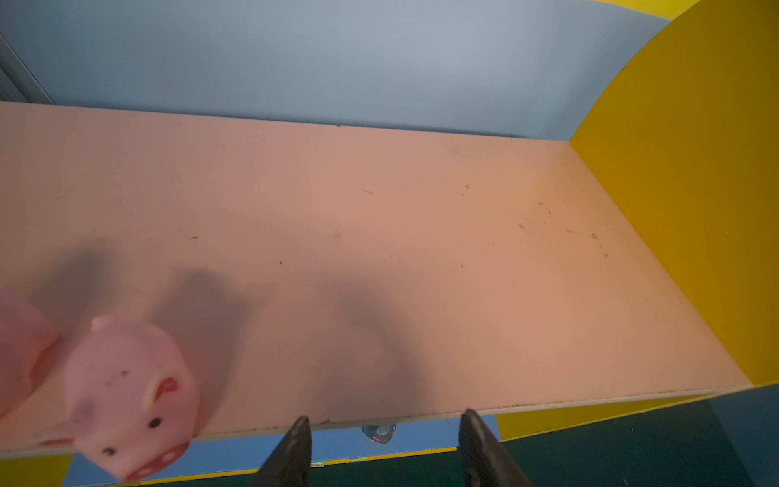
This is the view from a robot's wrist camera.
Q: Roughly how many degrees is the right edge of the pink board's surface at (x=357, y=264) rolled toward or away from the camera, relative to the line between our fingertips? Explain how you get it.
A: Normal (right, down, forward): x=0.14, y=-0.62, z=-0.77
Line between the fingertips: x=1.00, y=0.00, z=0.02
Result: 7 deg away
